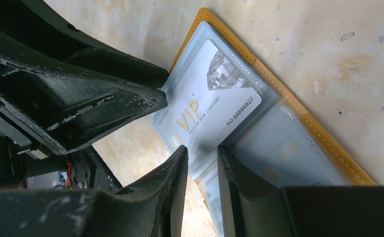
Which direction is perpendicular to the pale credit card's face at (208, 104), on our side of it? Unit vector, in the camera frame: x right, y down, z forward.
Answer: (-0.70, 0.09, -0.71)
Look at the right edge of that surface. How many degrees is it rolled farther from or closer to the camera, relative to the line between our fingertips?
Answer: 40 degrees closer to the camera
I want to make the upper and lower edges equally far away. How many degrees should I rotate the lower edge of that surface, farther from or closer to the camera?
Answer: turn it 3 degrees closer to the camera
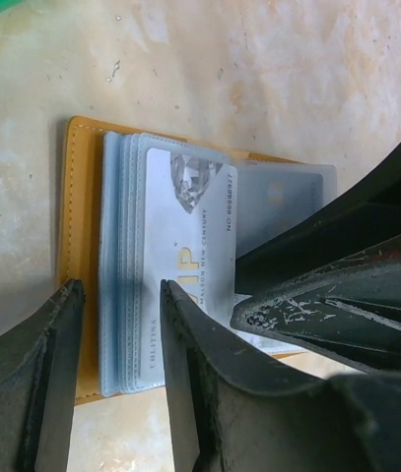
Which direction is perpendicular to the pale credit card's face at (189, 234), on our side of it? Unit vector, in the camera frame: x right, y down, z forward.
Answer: (0.75, 0.06, -0.66)
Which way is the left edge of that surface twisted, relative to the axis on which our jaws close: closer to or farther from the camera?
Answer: closer to the camera
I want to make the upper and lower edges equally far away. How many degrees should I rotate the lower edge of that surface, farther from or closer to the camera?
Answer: turn it 5 degrees closer to the camera
